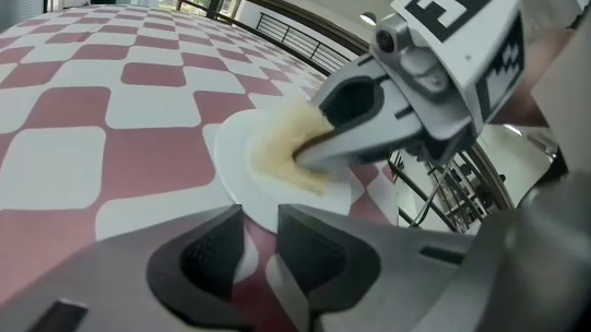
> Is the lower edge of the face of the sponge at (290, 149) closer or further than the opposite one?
Further
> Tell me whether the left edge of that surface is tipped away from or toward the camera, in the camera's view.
Toward
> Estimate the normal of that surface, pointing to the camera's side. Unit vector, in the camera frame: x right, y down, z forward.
(0.26, 0.50, -0.83)
